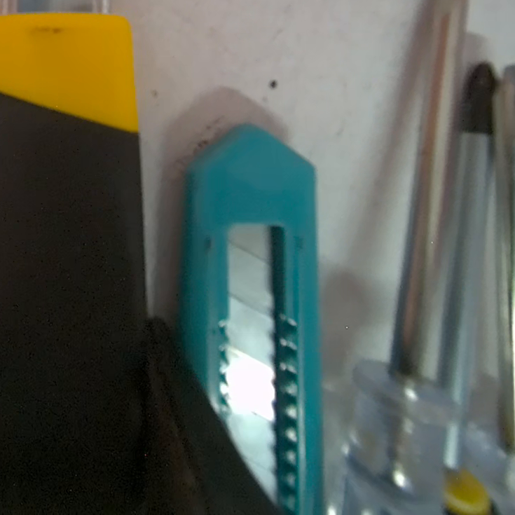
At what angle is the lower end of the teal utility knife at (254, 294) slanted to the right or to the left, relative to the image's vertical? To the right by 4 deg
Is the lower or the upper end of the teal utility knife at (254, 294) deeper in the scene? The lower end
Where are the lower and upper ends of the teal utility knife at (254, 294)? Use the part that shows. (271, 510) and (241, 125)
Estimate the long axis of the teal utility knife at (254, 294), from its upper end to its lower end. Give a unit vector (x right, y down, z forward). x=0.01, y=0.91, z=0.41
